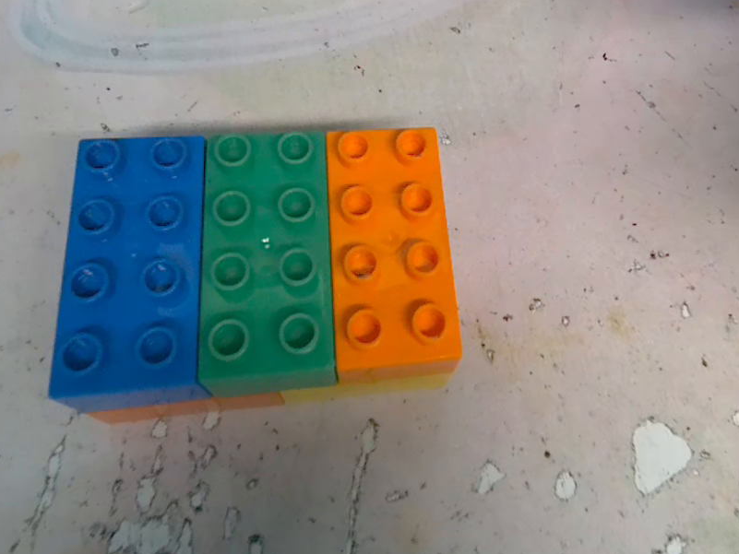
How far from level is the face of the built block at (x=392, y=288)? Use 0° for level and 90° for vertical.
0 degrees
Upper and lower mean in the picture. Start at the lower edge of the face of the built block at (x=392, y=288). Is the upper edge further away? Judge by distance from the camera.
yep
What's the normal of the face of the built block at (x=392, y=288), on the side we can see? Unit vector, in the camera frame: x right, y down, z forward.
x=-0.02, y=-0.31, z=-0.95
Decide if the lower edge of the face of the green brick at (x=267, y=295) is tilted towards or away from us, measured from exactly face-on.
towards us
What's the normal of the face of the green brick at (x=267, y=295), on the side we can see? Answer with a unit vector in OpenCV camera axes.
x=-0.01, y=-0.32, z=-0.95
